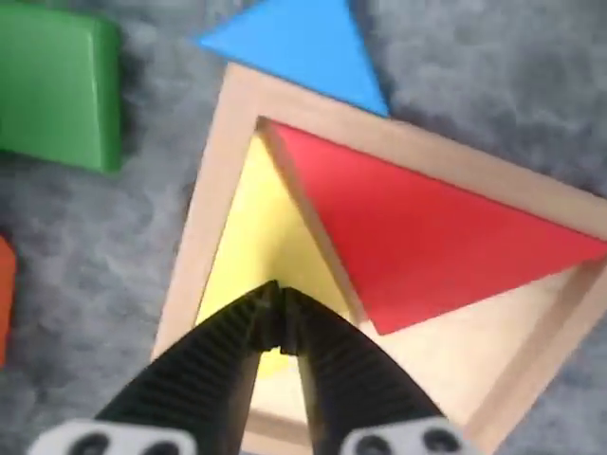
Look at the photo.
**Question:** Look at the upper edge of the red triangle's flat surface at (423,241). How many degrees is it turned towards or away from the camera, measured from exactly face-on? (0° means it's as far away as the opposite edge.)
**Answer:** Towards the camera by 26°

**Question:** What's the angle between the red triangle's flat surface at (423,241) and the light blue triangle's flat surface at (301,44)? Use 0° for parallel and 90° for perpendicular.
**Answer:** 3°

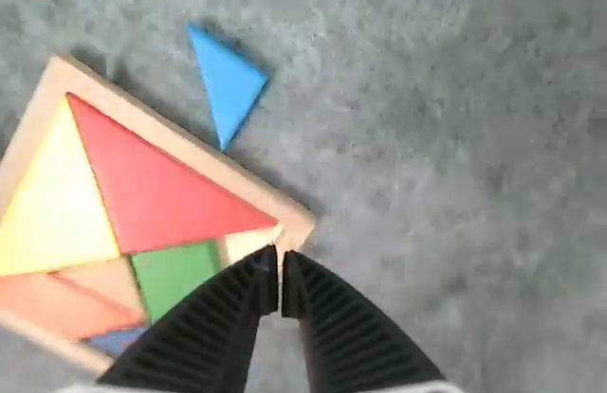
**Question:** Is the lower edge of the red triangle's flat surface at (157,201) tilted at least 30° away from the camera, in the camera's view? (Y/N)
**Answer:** N

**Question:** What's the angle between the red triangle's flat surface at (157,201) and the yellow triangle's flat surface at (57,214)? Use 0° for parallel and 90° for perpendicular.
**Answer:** 0°

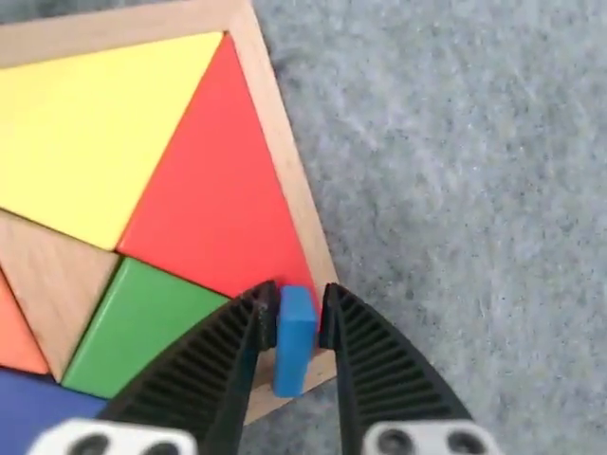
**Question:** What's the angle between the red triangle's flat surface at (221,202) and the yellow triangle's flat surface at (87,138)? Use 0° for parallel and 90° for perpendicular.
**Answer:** 2°

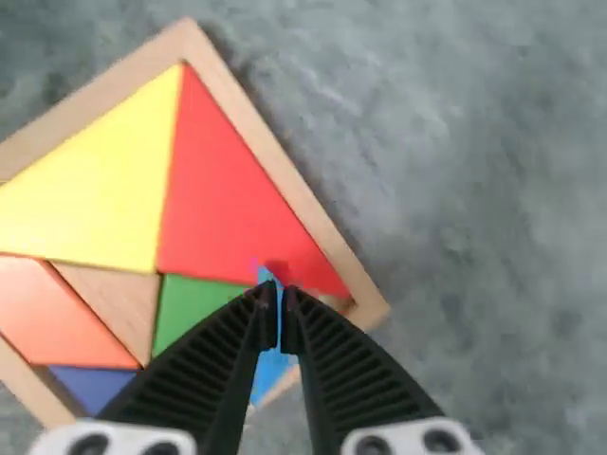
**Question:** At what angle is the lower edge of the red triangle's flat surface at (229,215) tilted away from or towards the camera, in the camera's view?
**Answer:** Away from the camera by 2°

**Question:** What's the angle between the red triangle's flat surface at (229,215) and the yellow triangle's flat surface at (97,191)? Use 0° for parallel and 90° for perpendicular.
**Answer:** 1°

